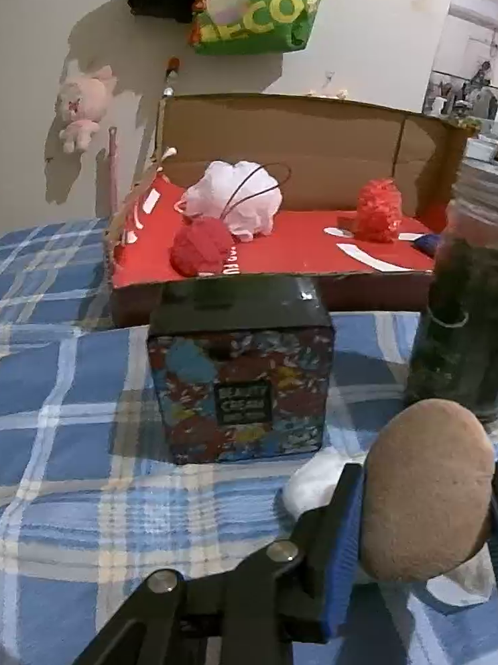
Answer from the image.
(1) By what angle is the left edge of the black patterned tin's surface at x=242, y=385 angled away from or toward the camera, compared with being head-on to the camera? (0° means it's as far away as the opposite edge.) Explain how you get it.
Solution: Normal (right, down, forward): (0.06, 0.54, -0.84)
Result: Toward by 5°
